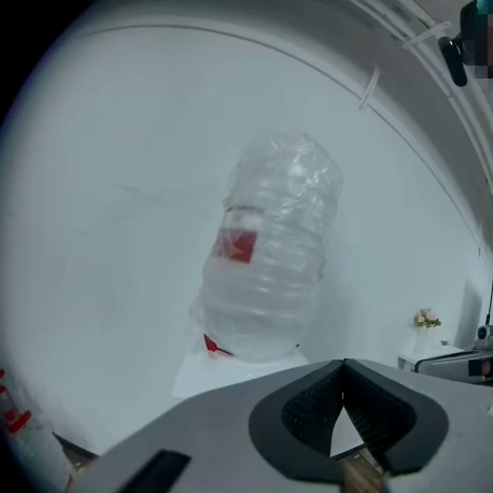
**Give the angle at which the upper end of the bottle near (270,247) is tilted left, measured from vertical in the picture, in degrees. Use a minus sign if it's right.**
-14

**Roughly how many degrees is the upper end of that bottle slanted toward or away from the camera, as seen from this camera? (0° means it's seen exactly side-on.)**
6° away

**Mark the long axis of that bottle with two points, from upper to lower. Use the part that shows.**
(308,135) and (250,361)

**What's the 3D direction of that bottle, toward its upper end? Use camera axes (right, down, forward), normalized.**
(0.24, -0.97, 0.03)

